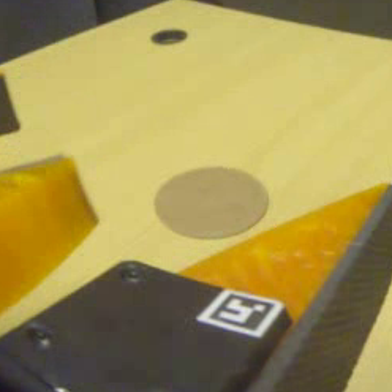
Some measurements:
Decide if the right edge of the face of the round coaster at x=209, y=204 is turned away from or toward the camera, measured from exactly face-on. toward the camera
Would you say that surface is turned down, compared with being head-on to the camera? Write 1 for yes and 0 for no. 0
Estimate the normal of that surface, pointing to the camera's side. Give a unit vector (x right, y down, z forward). [-0.31, -0.69, -0.66]
